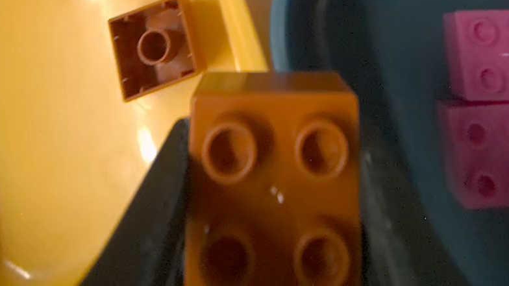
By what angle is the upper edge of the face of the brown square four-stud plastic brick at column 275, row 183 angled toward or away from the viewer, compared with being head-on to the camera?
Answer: 21° toward
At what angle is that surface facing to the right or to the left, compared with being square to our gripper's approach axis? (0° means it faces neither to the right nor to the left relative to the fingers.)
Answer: 1° right
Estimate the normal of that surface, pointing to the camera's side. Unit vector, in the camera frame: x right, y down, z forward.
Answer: (-0.01, 0.30, -0.95)
